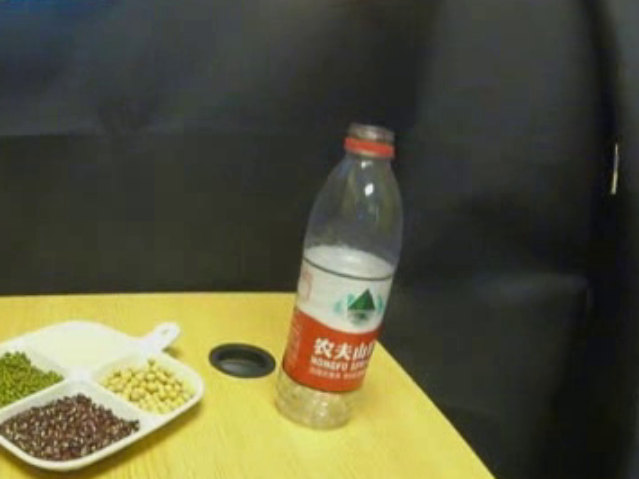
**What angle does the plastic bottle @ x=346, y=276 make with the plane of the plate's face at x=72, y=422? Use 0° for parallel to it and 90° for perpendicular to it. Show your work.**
Ends: lower x=308, y=425; upper x=369, y=125
Axis, upper to lower (right, down, forward): [-0.17, 0.98, 0.10]
Other normal: [0.13, -0.95, -0.28]
Result: 79 deg.

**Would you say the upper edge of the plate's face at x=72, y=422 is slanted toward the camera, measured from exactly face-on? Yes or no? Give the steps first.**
Normal (right, down, forward): [0.13, -0.95, -0.28]
Result: No.

